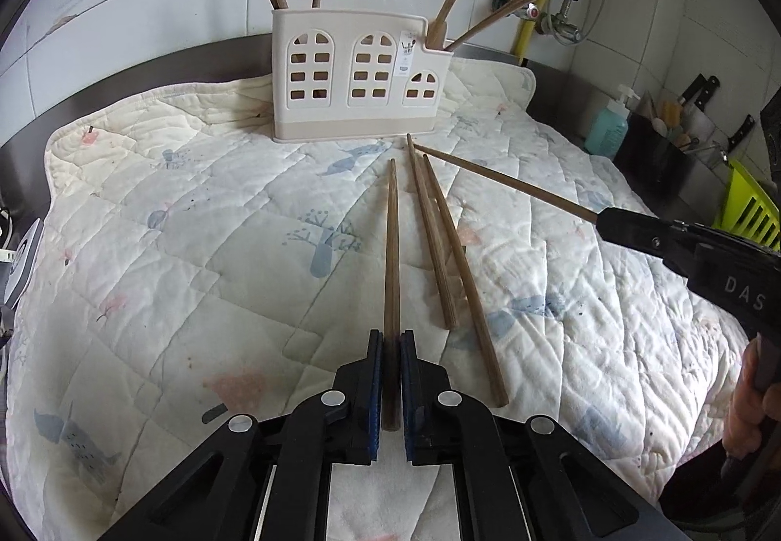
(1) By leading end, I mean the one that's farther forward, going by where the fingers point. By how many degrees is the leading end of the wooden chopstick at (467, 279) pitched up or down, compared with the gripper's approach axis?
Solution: up by 33 deg
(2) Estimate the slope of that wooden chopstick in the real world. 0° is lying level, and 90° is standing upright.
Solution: 0 deg
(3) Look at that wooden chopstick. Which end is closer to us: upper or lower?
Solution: lower
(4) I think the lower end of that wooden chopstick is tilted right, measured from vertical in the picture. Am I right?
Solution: yes
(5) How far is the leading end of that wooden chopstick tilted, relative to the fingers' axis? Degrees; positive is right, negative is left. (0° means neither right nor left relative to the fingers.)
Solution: -6
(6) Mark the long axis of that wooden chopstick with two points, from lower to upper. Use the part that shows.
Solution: (502, 406) and (423, 154)
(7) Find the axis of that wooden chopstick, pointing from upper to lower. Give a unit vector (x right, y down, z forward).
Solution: x=0.09, y=0.76, z=-0.64
